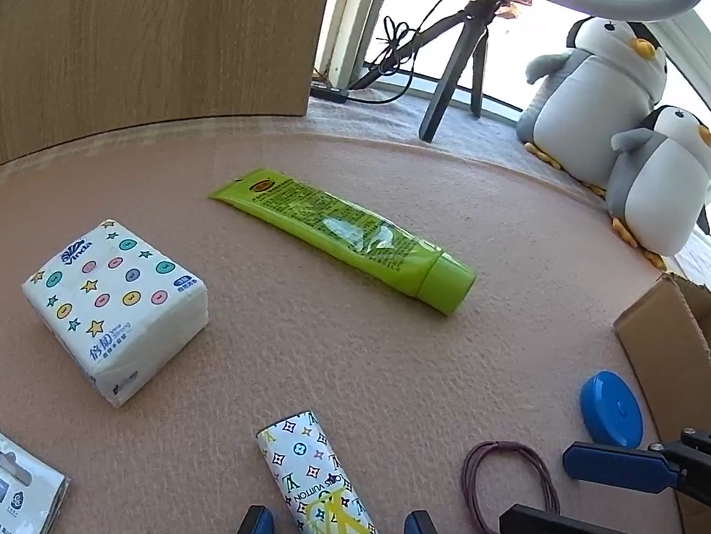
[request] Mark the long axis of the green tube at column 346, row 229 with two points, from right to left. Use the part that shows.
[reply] column 465, row 297 and column 220, row 175
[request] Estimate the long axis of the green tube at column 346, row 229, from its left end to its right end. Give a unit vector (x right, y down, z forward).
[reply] [0.80, 0.46, -0.38]
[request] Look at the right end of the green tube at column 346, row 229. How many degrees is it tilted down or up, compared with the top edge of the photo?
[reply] down by 27 degrees
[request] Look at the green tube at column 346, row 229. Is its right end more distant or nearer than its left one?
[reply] nearer
